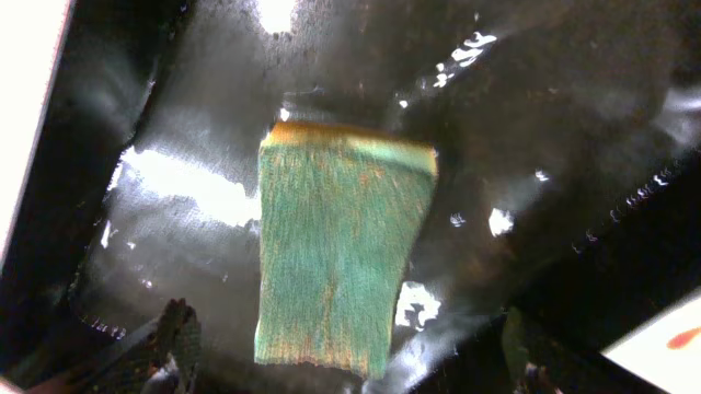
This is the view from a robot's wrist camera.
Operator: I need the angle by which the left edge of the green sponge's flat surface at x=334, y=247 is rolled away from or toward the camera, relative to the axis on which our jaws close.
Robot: 4° away
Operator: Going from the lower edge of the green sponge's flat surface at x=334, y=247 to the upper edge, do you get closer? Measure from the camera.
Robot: Yep
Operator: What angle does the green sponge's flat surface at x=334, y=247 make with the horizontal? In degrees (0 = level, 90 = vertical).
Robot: 2°
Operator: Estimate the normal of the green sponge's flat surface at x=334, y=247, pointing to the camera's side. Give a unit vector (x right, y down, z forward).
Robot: [-0.09, 0.41, -0.91]
